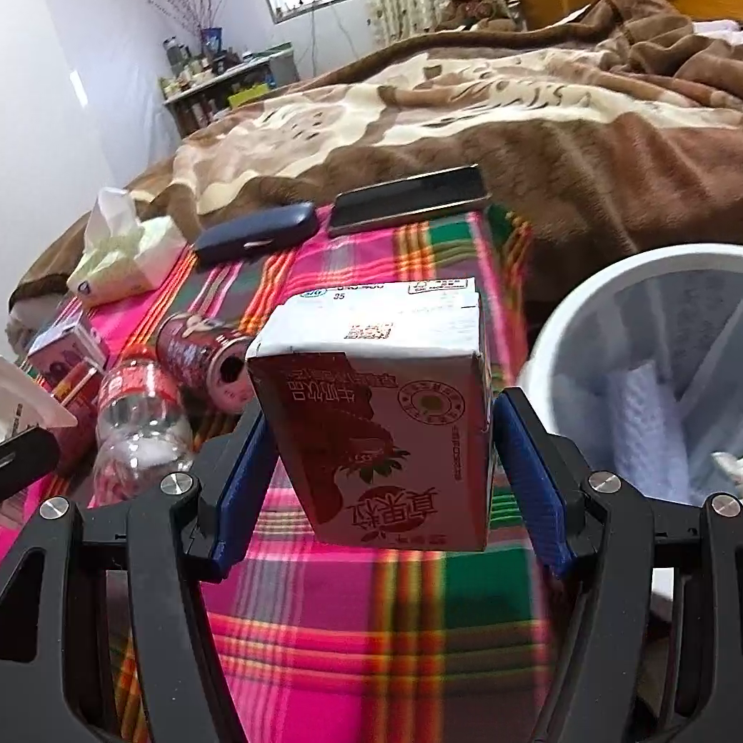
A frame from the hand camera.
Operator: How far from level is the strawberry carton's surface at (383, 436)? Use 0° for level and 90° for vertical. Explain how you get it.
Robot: Normal (right, down, forward): x=-0.20, y=0.56, z=-0.80
Up: x=-0.27, y=-0.68, z=-0.68
Result: 77 degrees
